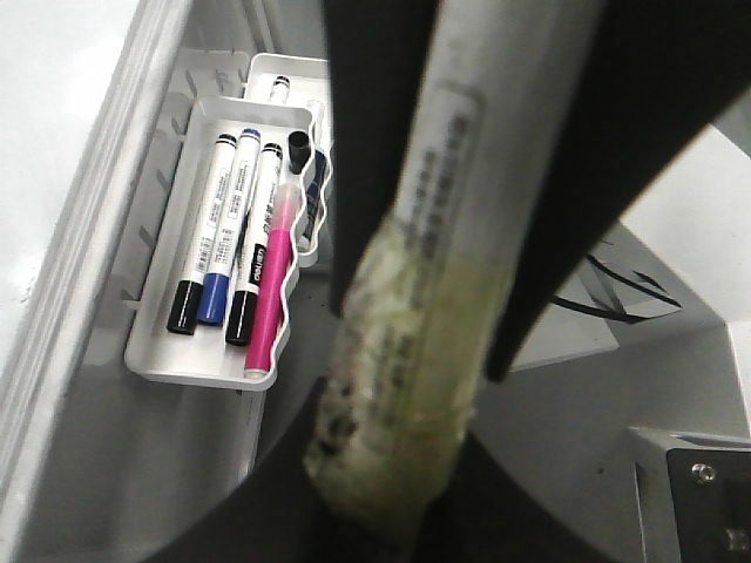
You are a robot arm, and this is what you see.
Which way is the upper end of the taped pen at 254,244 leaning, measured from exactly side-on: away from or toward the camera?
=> away from the camera
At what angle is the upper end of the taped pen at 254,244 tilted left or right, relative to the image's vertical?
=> 10 degrees right
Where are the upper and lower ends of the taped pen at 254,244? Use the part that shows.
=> 272,143 and 236,345
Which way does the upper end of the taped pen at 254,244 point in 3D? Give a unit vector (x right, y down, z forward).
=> (0.06, -0.90, 0.44)
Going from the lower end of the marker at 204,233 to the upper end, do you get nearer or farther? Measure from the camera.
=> farther
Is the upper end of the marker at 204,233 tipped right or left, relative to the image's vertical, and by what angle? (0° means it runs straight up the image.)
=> 15 degrees right
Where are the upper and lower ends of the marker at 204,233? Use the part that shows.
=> 229,135 and 177,333
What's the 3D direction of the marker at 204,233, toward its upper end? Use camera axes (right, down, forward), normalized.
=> (0.10, -0.91, 0.39)
